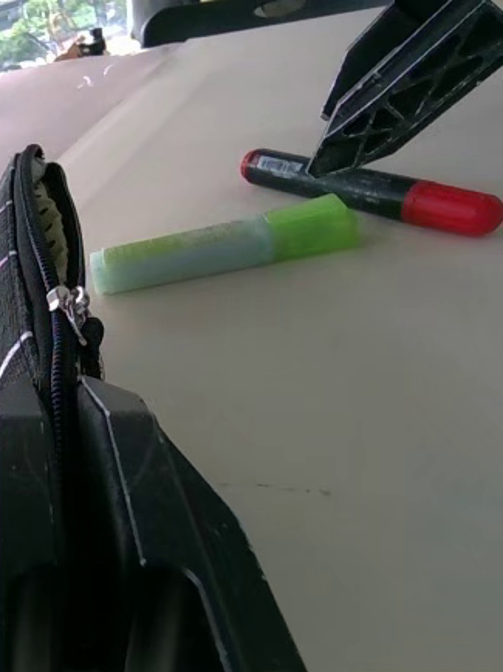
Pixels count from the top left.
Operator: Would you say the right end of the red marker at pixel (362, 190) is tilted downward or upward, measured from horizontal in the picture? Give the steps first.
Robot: Ends: right (502, 221); left (242, 163)
Result: Downward.
